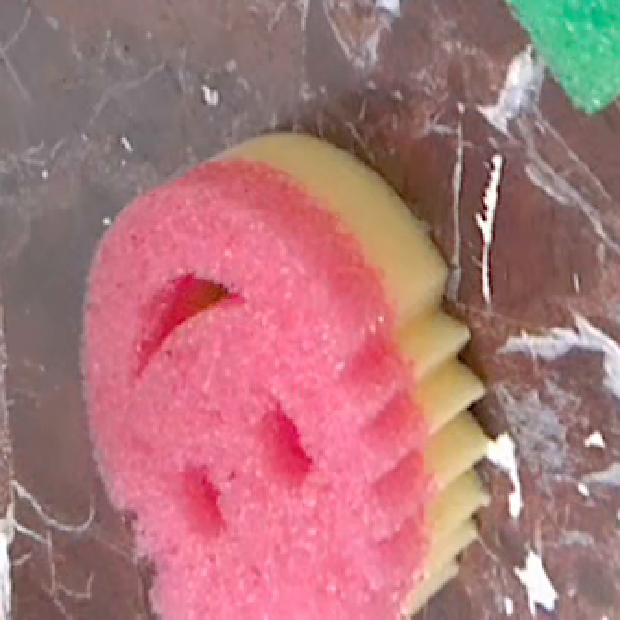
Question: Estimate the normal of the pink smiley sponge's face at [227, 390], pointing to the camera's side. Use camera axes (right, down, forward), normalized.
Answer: x=-0.65, y=0.37, z=-0.66

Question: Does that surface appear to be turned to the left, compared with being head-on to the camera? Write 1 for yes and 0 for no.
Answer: 1

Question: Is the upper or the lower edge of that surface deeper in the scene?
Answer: lower

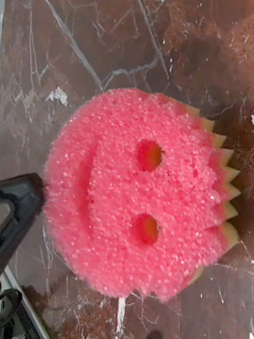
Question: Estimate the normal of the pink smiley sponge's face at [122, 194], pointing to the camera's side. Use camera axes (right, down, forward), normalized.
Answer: x=-0.69, y=0.07, z=-0.72

